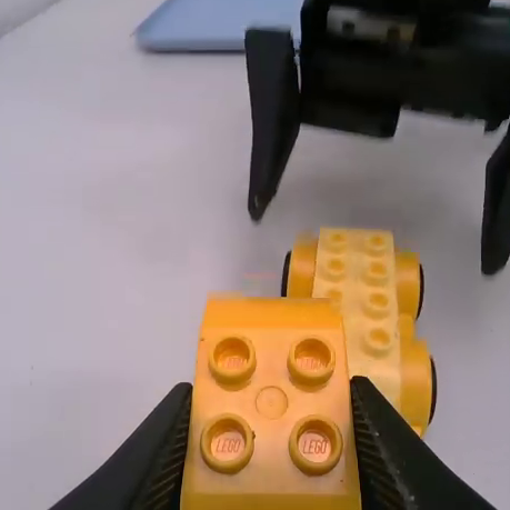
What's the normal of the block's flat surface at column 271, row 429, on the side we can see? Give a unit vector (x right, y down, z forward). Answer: (-0.01, -0.57, -0.82)
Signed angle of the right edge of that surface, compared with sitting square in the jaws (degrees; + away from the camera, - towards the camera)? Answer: 1
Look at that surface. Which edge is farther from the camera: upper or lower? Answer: the upper edge
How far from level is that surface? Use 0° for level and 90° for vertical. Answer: 10 deg
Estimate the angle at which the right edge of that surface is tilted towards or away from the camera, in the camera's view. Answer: 1 deg away from the camera
